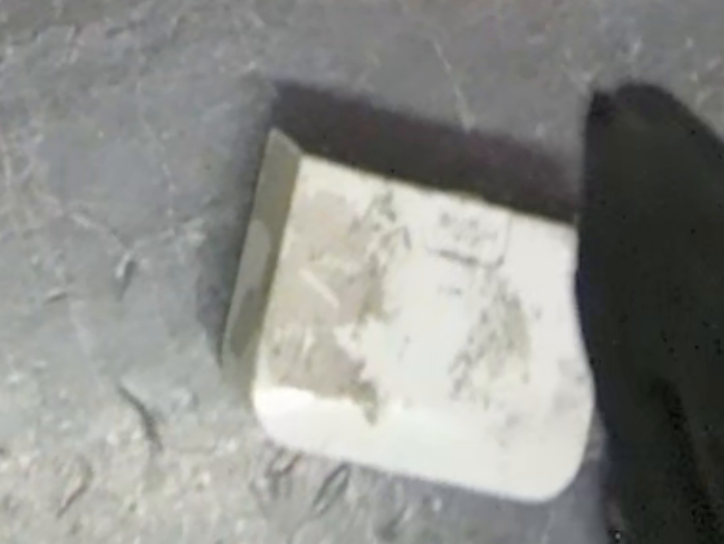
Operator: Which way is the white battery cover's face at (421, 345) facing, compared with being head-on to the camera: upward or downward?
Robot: downward
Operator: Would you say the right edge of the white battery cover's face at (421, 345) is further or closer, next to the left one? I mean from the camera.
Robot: further
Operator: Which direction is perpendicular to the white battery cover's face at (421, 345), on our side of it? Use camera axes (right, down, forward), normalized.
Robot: (0.48, 0.41, -0.78)
